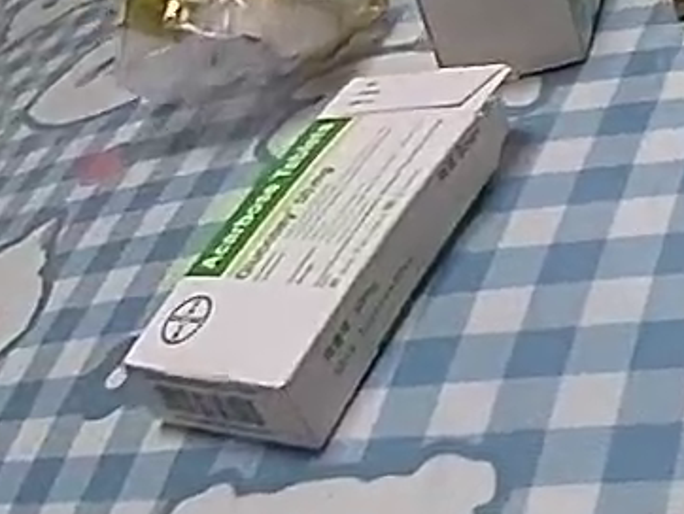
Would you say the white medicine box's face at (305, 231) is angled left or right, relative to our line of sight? left
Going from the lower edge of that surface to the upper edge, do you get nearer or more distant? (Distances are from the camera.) more distant
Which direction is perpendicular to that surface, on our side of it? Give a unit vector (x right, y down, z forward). (-0.42, -0.74, -0.53)
